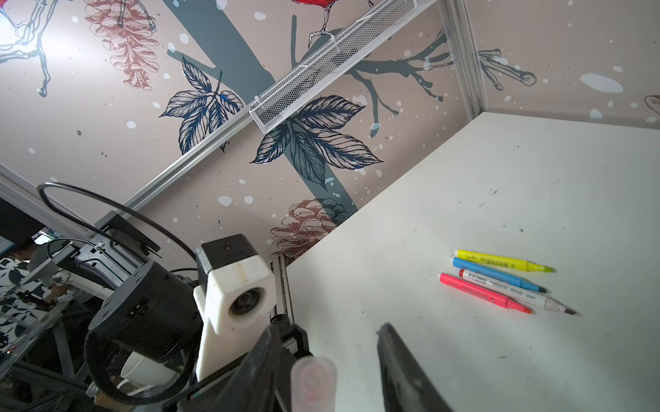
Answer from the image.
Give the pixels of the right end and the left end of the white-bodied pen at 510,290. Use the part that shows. 575,313 and 459,272
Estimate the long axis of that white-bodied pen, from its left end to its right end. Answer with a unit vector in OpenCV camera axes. (0.63, 0.15, -0.76)
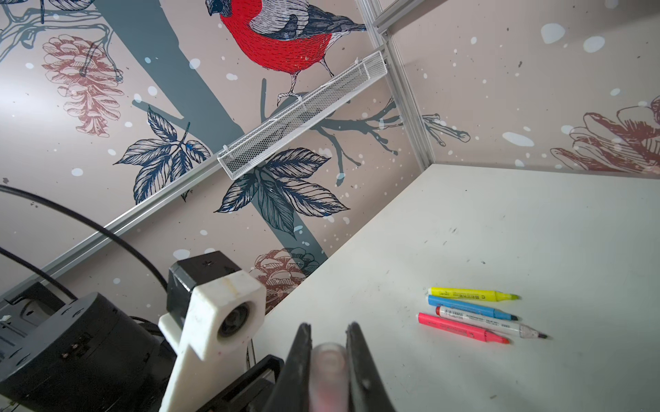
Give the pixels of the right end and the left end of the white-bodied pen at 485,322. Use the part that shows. 547,337 and 436,310
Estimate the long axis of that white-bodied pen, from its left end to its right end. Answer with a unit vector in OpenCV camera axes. (0.73, -0.05, -0.68)
